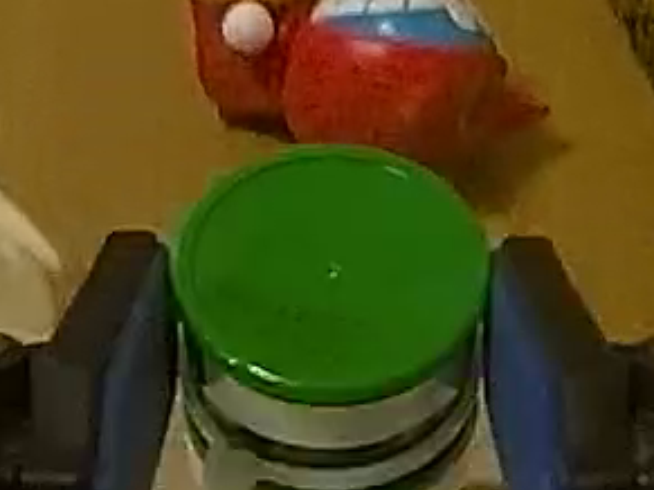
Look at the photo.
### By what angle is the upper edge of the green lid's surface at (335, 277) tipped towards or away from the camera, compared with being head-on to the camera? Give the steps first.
Normal (right, down, forward): x=-0.06, y=-0.59, z=-0.80
Result: Away by 35°.

